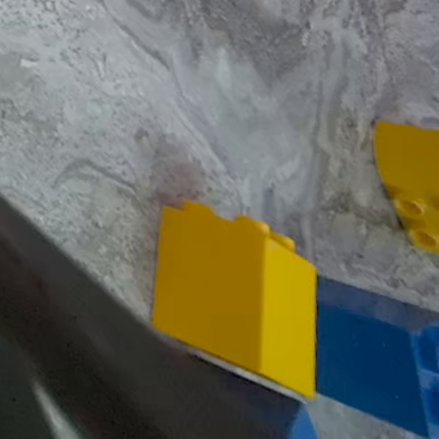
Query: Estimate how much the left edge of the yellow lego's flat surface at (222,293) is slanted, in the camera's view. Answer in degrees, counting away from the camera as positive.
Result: 23
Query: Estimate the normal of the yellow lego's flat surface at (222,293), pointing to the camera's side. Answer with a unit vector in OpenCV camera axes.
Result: x=-0.39, y=-0.18, z=-0.90
